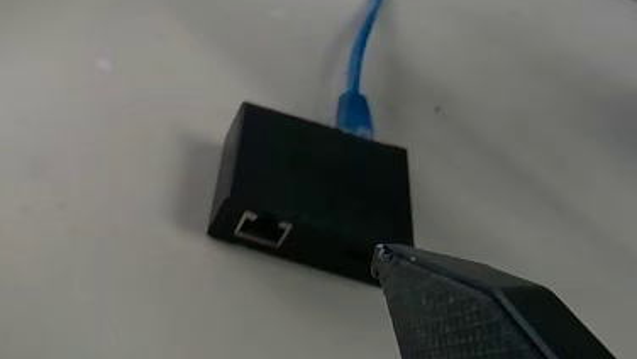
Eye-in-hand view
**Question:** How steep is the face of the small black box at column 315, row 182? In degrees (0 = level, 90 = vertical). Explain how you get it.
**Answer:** Normal (right, down, forward): x=0.43, y=-0.62, z=-0.66
Up: x=0.41, y=-0.67, z=-0.62
Result: 4 degrees

